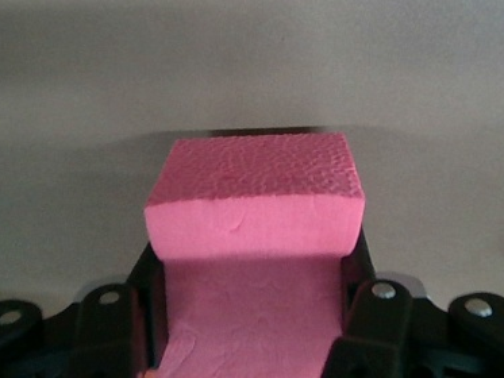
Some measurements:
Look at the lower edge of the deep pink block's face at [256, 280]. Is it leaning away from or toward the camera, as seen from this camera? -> away
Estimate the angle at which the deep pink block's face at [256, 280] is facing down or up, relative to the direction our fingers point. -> 0 degrees
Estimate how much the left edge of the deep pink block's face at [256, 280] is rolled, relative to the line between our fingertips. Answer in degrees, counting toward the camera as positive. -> 1
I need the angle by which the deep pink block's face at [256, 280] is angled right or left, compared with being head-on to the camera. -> left by 2 degrees
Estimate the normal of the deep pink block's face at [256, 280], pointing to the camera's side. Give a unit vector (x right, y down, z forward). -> x=-0.04, y=0.36, z=-0.93
